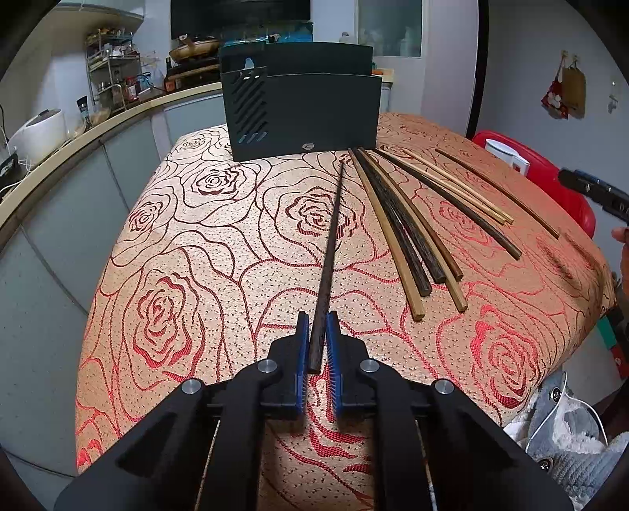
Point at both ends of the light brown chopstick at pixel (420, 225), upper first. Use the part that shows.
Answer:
(362, 146) and (467, 309)
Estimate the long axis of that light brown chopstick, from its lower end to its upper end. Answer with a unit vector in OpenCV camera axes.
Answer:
[-0.09, -0.70, 0.71]
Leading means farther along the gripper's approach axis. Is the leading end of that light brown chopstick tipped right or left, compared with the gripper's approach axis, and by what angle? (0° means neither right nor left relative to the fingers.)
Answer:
left by 6°
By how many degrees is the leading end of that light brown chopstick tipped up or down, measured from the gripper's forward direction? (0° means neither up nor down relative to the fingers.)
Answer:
up by 30°
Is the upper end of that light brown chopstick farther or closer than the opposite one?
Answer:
farther
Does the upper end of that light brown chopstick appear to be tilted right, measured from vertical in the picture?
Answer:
no
